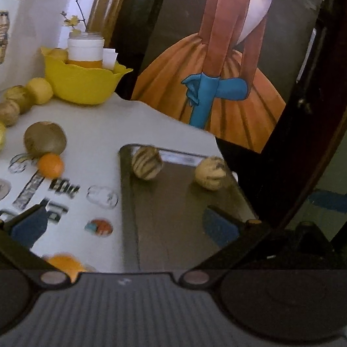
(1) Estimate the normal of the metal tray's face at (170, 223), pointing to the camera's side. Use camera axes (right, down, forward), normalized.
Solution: [0.35, -0.79, -0.50]
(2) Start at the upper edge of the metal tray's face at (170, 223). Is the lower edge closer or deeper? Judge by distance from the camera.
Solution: Closer
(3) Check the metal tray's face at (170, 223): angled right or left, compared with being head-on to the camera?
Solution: Right
